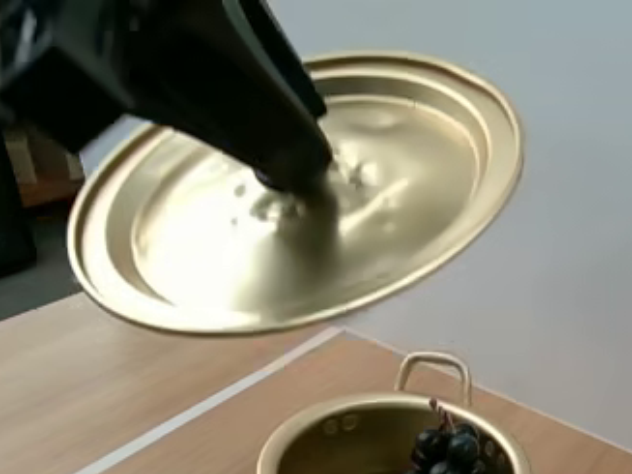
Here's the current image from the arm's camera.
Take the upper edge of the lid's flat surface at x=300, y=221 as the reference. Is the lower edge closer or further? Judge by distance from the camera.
closer

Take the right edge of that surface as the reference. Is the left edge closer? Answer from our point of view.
no

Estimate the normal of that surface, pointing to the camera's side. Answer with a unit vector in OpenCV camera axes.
[-0.29, -0.76, -0.58]

